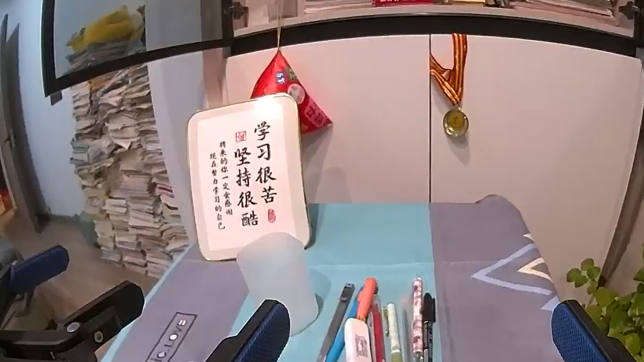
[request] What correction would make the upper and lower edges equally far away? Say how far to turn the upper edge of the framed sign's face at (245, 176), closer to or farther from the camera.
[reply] turn it 3° closer to the camera
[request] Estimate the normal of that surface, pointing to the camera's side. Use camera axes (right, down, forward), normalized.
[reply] (-0.06, -0.04, -1.00)
